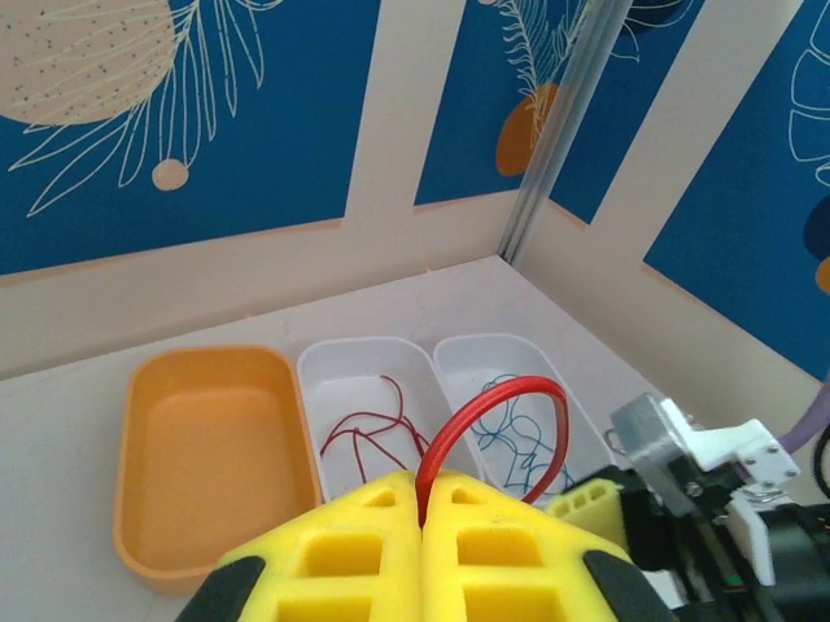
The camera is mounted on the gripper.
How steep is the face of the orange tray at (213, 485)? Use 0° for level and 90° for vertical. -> 1 deg
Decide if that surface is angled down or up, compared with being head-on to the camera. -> up
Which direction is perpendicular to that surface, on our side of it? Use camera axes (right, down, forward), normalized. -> (0.23, -0.75, -0.62)
